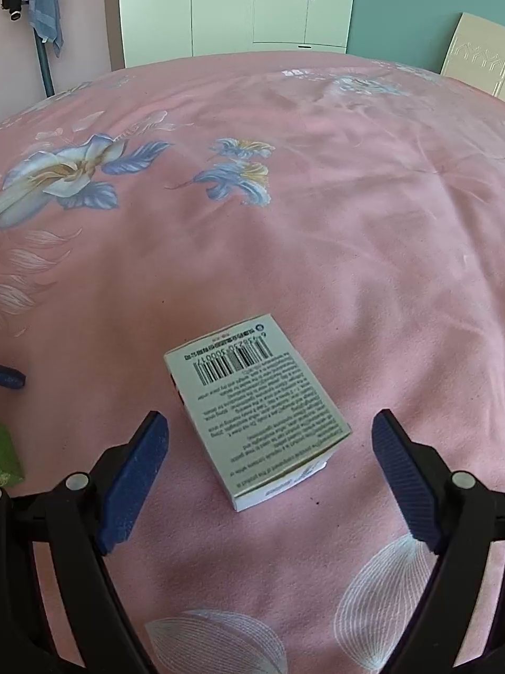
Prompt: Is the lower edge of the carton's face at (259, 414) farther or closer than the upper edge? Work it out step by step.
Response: Normal (right, down, forward): x=0.01, y=-0.59, z=-0.81
Result: closer

